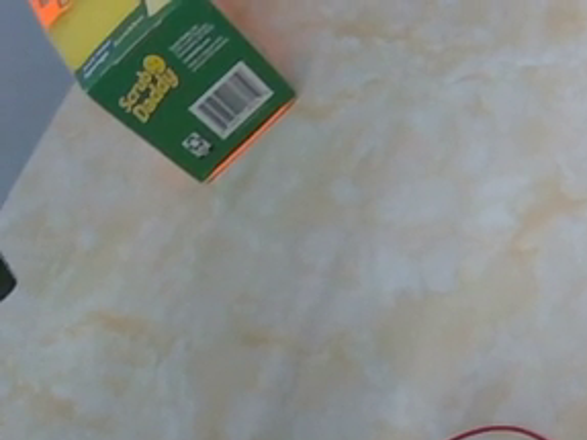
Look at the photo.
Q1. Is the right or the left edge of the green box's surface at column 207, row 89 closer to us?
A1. left

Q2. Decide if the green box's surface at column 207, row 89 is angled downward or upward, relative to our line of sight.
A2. down

